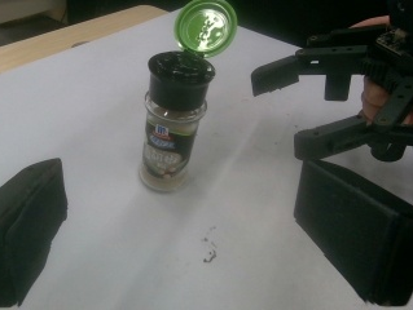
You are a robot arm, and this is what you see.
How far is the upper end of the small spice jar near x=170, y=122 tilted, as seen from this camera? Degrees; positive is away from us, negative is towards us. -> -39
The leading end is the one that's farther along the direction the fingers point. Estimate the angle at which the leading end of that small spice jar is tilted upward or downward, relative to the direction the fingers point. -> 65 deg down.
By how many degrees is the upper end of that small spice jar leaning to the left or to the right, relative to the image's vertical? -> 11 deg right.
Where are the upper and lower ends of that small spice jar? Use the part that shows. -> x=184, y=51 and x=158, y=190
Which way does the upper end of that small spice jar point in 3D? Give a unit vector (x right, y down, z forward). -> (0.23, -0.72, -0.65)
